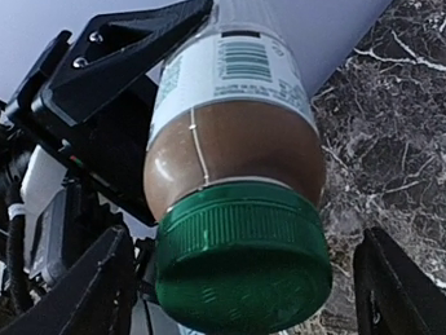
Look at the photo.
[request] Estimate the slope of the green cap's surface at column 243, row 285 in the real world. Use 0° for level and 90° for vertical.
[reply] 75 degrees.
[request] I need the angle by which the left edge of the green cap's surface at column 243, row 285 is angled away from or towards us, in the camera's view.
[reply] 1 degree away.
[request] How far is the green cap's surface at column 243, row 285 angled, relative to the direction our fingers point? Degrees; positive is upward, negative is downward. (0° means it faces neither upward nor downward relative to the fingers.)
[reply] 11
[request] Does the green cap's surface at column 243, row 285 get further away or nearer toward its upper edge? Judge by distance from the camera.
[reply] Nearer.
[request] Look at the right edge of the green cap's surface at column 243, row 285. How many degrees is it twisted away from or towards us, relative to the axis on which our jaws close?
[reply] 0 degrees.
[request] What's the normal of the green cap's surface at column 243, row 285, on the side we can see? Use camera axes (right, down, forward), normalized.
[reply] x=-0.05, y=0.54, z=-0.84
